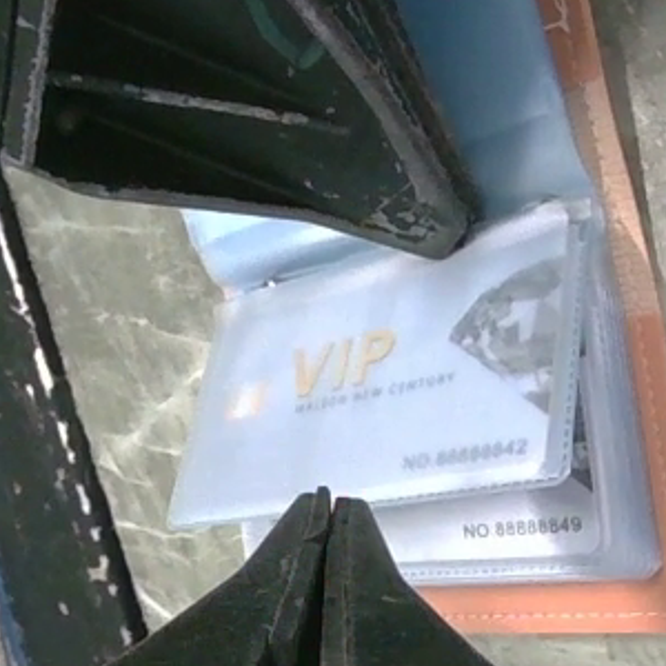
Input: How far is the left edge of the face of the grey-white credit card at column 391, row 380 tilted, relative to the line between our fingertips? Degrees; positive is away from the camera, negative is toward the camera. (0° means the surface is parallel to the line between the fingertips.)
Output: 37
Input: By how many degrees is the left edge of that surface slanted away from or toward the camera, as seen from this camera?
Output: Away from the camera by 40 degrees
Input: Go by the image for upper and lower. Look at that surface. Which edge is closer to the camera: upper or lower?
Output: The lower edge
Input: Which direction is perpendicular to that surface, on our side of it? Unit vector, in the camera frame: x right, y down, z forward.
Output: [-0.63, -0.42, -0.65]
